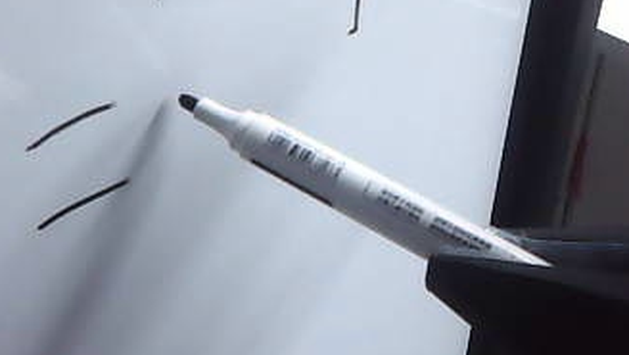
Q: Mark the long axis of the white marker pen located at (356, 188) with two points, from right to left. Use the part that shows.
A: (540, 278) and (177, 101)
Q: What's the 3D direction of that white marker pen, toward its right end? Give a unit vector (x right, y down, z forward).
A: [0.87, 0.43, -0.25]
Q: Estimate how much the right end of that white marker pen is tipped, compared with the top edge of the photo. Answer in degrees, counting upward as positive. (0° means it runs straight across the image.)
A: -26
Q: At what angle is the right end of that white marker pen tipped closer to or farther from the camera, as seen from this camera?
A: 12° closer.
